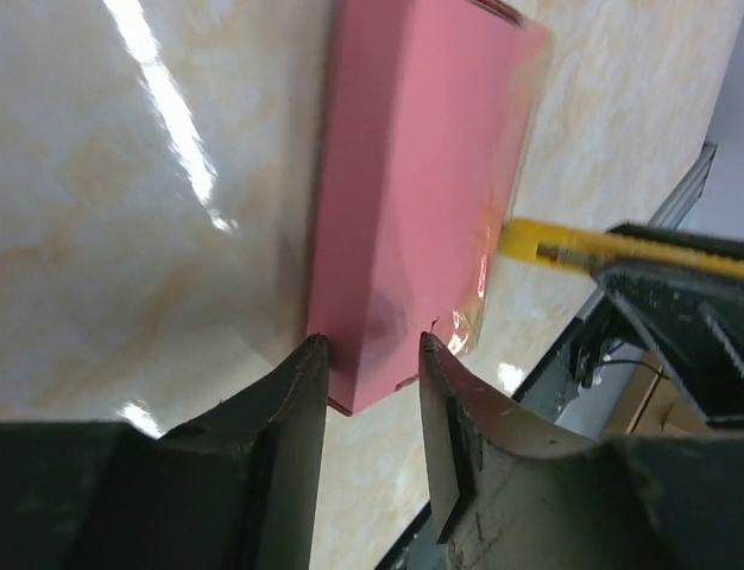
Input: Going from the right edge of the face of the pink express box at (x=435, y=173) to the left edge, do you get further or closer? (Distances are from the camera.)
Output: closer
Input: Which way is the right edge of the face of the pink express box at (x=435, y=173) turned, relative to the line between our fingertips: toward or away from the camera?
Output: away
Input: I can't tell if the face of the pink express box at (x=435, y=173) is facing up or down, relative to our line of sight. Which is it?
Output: down
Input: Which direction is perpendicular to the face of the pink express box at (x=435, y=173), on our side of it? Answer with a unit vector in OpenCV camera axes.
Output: x=0.75, y=0.34, z=-0.57
